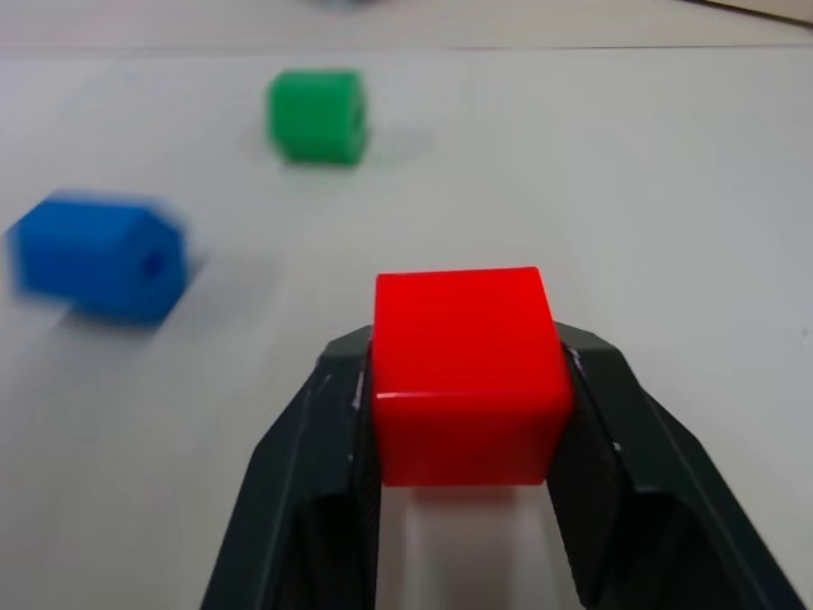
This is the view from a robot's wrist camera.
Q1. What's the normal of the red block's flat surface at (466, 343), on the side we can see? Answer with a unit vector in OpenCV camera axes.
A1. [-0.07, -0.63, -0.77]

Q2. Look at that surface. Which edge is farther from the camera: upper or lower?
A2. upper

